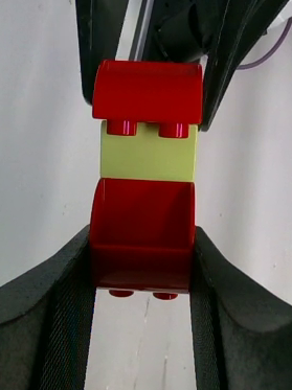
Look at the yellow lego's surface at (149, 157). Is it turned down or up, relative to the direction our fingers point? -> Up
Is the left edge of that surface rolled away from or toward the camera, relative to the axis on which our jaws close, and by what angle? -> Toward by 1 deg
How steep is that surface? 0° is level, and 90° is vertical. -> 47 deg
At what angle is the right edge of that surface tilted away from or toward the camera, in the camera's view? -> Toward by 1 deg
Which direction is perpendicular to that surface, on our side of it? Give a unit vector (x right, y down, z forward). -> x=-0.03, y=0.16, z=-0.99
